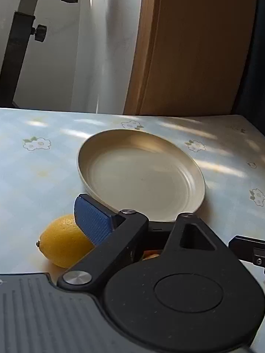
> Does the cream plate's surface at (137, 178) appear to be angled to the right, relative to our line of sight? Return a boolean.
true
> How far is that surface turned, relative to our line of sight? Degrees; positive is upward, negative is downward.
49
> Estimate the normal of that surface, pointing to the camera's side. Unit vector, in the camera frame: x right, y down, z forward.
x=0.28, y=-0.72, z=-0.63
